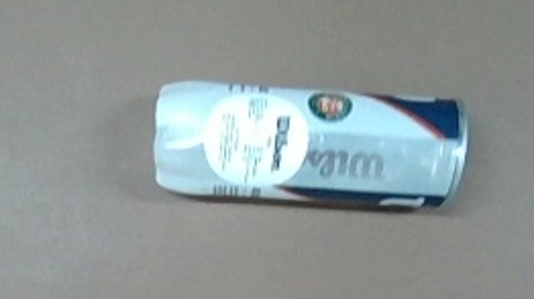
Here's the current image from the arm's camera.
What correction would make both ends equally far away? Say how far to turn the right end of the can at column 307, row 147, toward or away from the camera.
Turn it 6° toward the camera.
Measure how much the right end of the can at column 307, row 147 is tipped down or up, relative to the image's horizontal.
4° down.
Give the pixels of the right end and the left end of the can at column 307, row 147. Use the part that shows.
column 465, row 159 and column 154, row 135
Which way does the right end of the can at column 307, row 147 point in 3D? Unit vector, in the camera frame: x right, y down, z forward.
x=1.00, y=0.08, z=0.05
